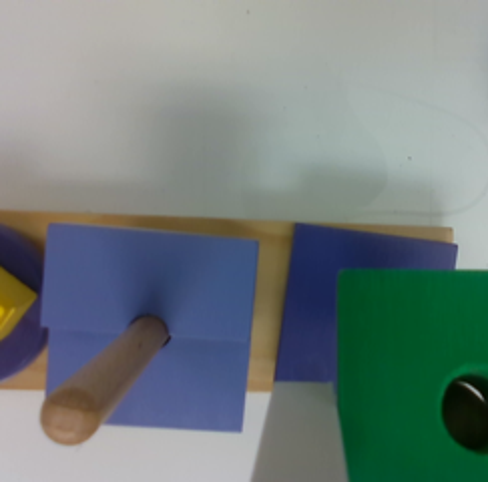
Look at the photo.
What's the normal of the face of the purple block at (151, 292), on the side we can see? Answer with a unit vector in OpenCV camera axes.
x=-0.02, y=0.04, z=-1.00

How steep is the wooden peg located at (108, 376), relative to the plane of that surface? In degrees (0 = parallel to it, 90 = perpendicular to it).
87 degrees

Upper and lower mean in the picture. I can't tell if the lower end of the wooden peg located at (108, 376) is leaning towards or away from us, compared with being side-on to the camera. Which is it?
towards us

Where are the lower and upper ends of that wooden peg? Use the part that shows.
(50, 438) and (161, 320)

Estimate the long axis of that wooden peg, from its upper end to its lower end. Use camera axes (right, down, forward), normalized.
x=-0.06, y=0.08, z=-0.99

